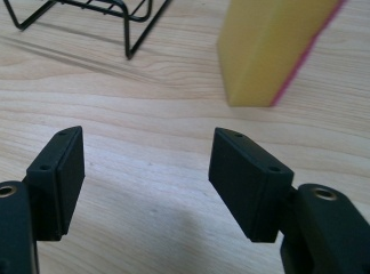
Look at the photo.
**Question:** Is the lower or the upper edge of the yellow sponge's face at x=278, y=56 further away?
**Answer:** lower

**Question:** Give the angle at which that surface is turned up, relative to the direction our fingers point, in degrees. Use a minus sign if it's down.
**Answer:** -39

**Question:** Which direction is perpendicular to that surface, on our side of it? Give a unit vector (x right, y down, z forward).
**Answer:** (0.01, 0.84, -0.55)

